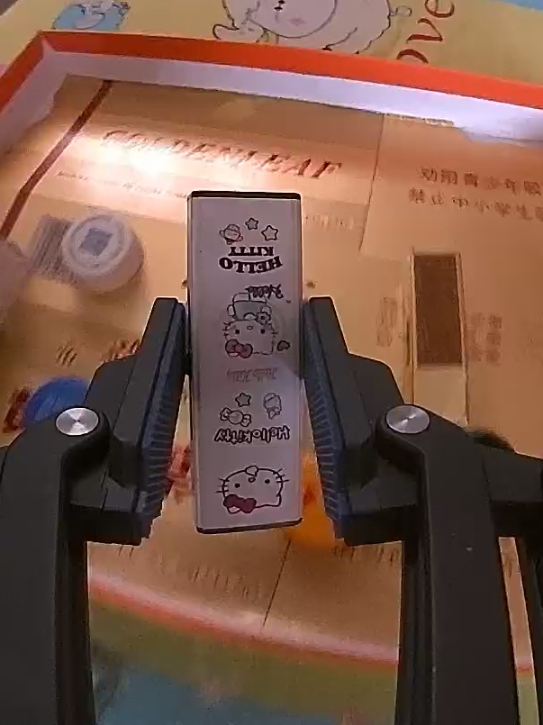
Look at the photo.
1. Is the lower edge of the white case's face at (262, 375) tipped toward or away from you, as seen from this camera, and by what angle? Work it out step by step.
Normal (right, down, forward): x=0.10, y=0.02, z=-1.00
Result: 2 degrees away.
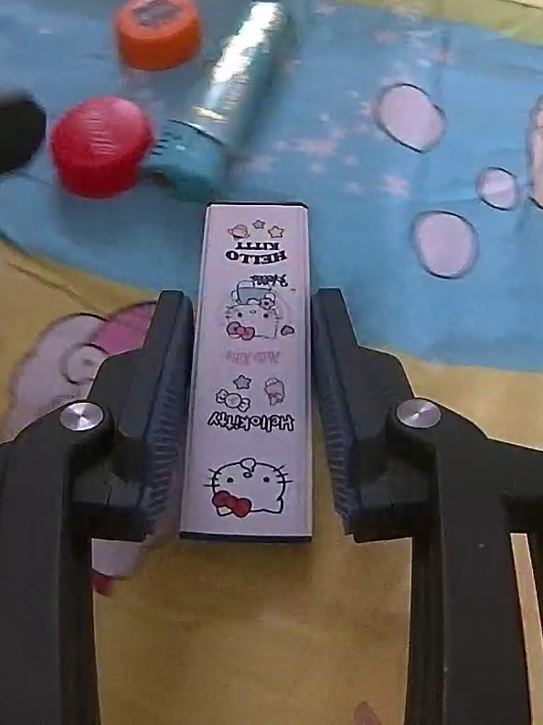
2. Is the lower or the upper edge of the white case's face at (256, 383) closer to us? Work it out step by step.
Normal (right, down, forward): x=-0.01, y=-0.32, z=-0.95
Result: Lower.
